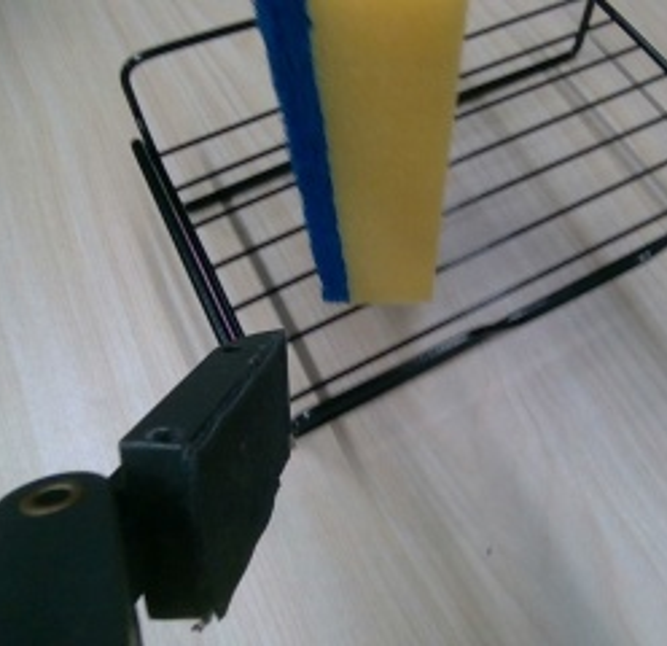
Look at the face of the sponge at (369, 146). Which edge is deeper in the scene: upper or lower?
lower

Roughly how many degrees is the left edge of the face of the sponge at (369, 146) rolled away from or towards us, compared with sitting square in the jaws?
towards by 1 deg

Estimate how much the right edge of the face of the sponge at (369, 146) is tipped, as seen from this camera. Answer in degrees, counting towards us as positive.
4

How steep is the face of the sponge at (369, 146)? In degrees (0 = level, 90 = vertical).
87 deg

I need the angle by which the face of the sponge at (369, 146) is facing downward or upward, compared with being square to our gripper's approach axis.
down by 45 deg

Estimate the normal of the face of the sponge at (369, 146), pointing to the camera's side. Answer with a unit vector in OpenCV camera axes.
(-0.06, 0.89, -0.45)

